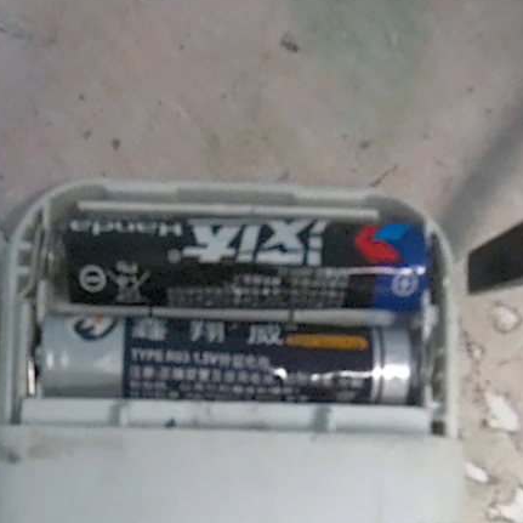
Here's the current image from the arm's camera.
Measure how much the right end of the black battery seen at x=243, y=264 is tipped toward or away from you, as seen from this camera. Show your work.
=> Ends: right x=428, y=269; left x=60, y=260
Axis, left to right (right, down, forward): [1.00, 0.03, 0.06]
Result: 3 deg away from me
